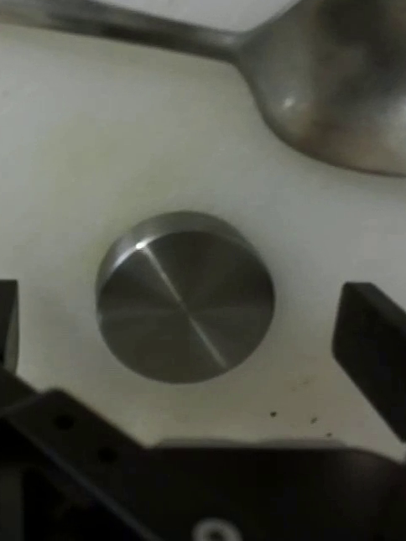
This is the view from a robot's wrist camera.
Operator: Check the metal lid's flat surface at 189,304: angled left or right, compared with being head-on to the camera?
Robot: right
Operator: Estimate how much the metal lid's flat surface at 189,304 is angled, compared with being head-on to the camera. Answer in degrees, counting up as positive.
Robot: -20
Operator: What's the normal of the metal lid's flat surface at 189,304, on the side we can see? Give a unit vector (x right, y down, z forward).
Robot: x=0.19, y=0.29, z=-0.94
